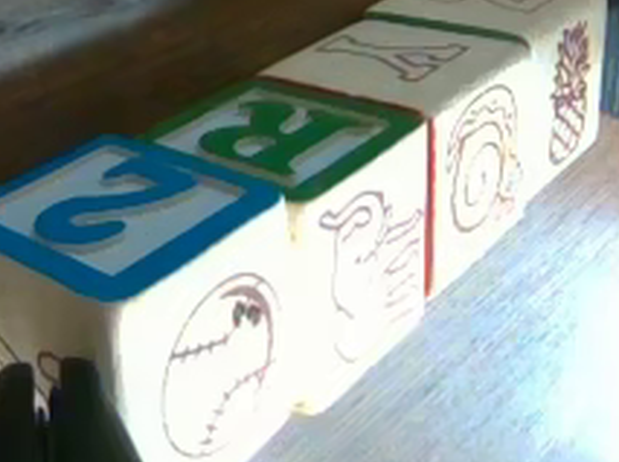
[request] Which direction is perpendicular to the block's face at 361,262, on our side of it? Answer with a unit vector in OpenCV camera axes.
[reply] x=0.82, y=0.27, z=-0.50
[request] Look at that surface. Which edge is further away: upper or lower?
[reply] the lower edge
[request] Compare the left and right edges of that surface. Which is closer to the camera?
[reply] the left edge
